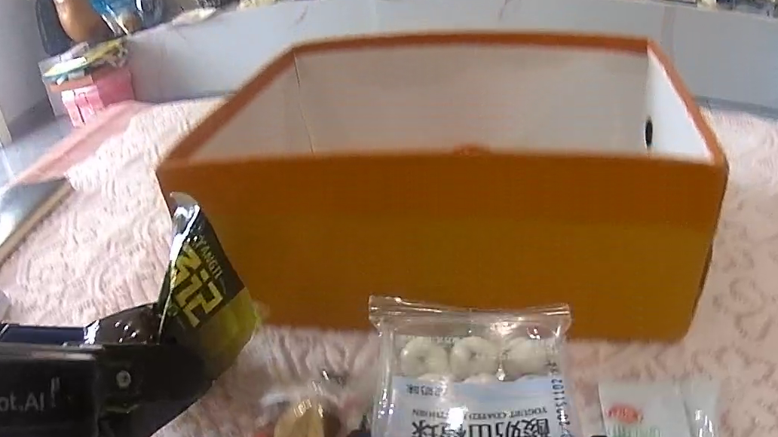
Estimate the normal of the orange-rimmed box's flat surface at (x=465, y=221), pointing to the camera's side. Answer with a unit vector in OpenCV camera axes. [-0.22, 0.55, -0.81]
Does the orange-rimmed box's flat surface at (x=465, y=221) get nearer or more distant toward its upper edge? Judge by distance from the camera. nearer
